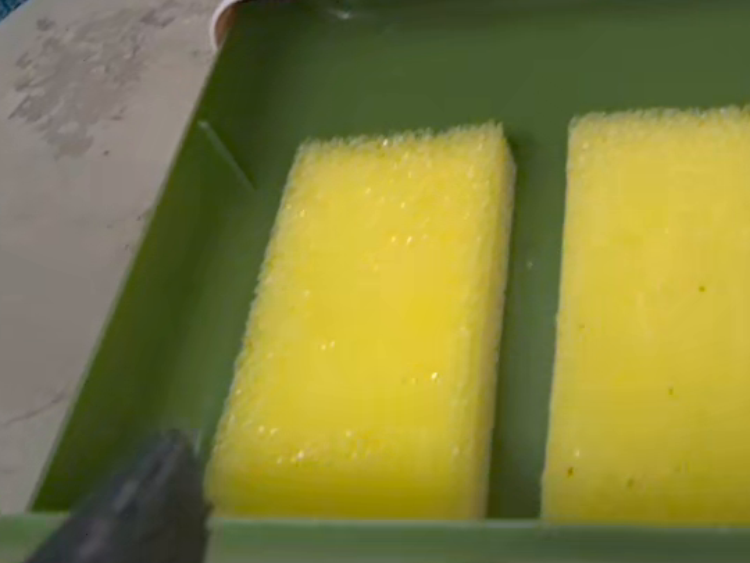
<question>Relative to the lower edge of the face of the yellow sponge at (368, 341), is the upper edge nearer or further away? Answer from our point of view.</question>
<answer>further away</answer>
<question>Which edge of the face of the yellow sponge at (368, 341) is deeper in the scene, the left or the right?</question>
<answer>the left edge</answer>
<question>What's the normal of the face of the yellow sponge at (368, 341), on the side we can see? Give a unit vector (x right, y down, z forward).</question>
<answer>[-0.33, -0.47, -0.82]</answer>
